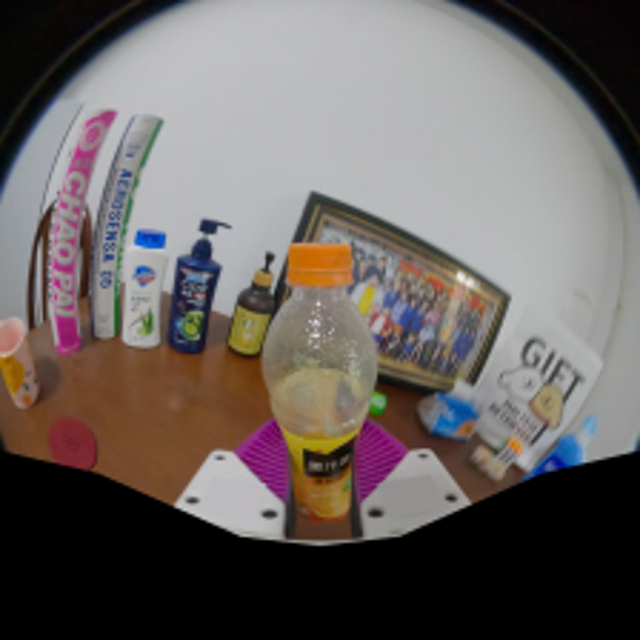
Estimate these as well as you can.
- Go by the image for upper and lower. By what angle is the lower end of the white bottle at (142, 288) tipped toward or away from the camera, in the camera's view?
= Away from the camera by 23 degrees
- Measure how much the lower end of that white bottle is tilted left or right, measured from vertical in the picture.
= Left by 4 degrees
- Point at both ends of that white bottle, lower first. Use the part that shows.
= (141, 347) and (150, 230)
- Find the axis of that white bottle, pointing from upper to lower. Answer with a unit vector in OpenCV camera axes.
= (-0.33, 0.88, 0.35)
